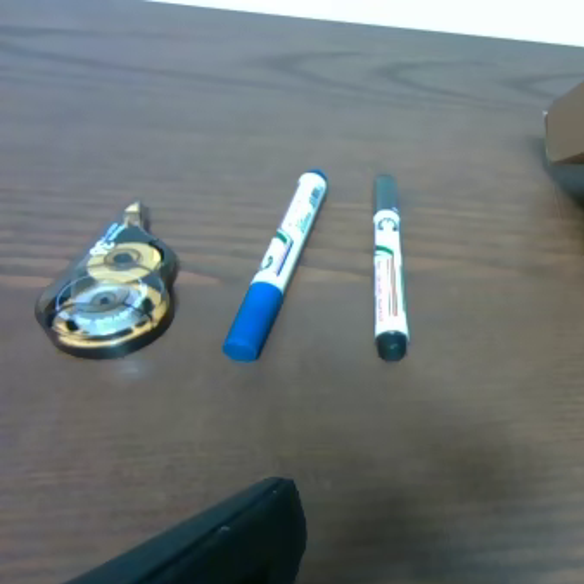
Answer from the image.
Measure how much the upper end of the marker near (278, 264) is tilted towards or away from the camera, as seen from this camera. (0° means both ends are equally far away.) 44° away from the camera
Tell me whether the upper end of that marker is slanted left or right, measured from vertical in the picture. right
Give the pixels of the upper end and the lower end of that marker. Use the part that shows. (319, 171) and (236, 360)
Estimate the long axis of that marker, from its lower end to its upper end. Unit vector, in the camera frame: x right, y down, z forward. (0.26, -0.72, 0.65)
